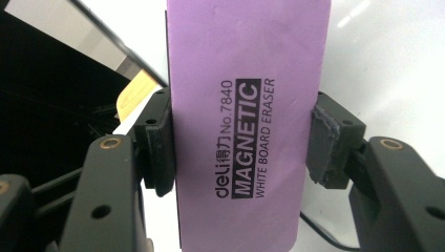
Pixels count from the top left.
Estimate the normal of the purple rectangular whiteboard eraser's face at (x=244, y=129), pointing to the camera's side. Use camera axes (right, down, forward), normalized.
x=0.07, y=0.27, z=-0.96
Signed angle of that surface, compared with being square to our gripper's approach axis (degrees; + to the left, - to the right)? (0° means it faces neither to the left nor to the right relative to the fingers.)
-4
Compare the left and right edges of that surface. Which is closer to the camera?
Left
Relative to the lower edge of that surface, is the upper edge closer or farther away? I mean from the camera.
Closer
